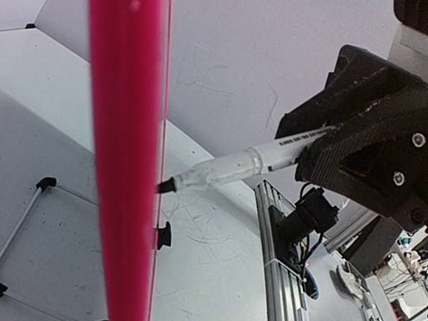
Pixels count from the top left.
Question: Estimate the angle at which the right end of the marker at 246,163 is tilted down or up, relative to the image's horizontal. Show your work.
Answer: Ends: right 335,133; left 157,192
Result: 18° up

